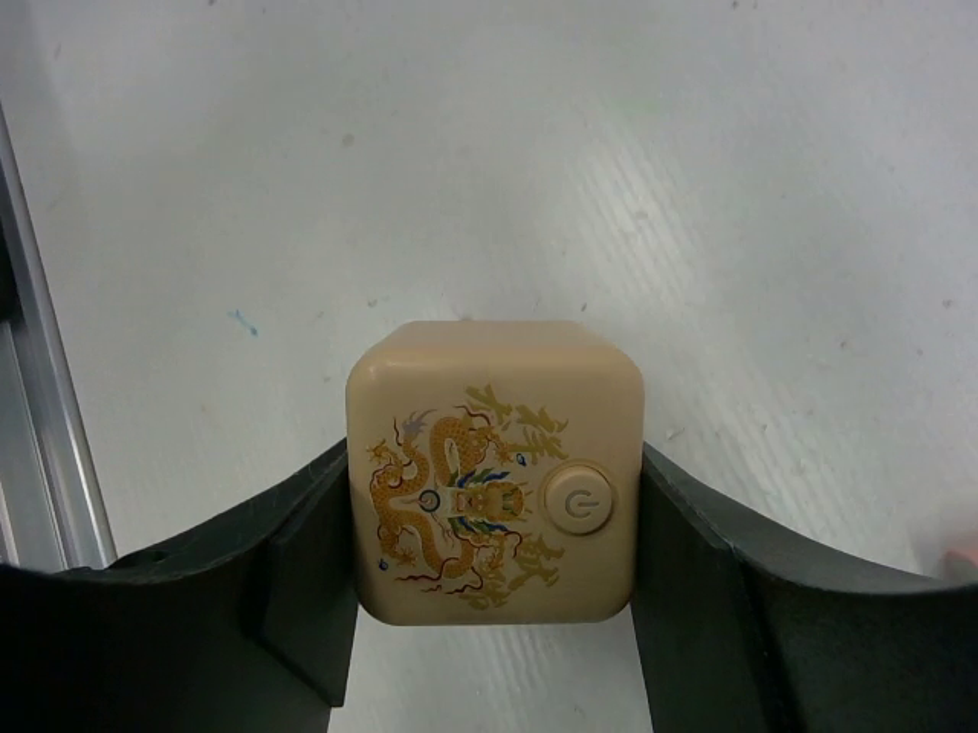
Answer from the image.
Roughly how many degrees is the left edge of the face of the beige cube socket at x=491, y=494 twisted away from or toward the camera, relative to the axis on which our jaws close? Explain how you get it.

Normal (right, down, forward): x=0.01, y=0.11, z=-0.99
Line between the fingertips: x=1.00, y=0.00, z=-0.02
Result: 2° toward the camera

